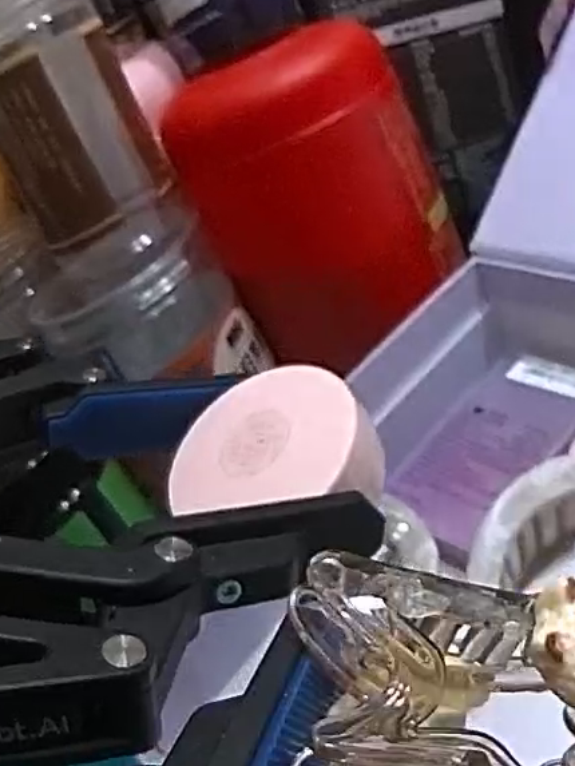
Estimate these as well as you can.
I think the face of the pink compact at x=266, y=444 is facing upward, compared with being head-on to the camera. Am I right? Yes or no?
yes
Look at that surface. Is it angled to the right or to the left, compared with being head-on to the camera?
to the left
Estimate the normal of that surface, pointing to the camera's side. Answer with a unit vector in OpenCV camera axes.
x=-0.48, y=-0.60, z=-0.64
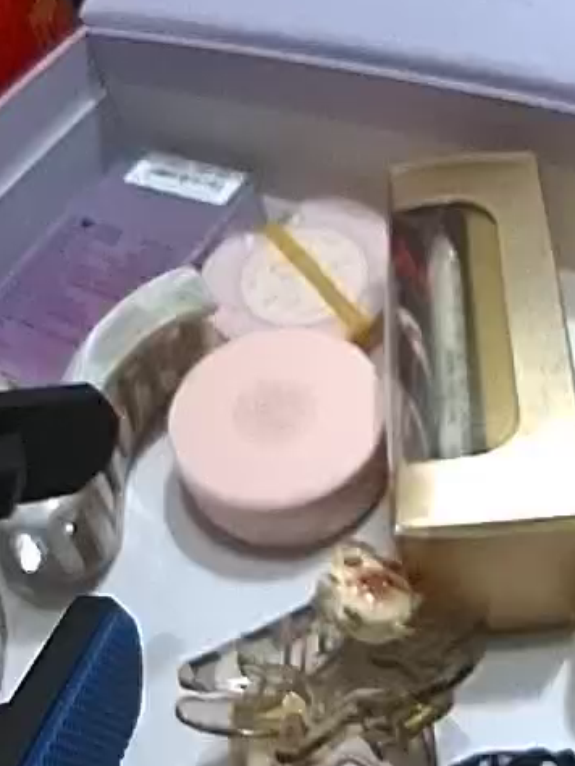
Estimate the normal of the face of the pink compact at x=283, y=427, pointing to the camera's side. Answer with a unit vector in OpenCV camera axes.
x=-0.18, y=-0.56, z=-0.81
